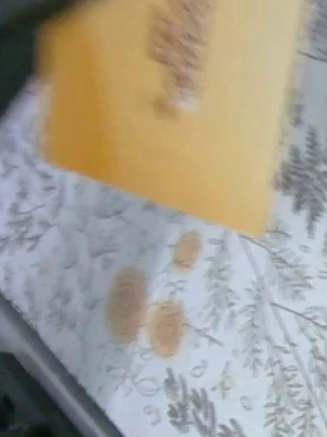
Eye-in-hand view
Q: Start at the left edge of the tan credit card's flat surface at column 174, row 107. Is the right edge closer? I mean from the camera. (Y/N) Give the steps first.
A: Normal (right, down, forward): (-0.58, 0.18, -0.79)
Result: Y
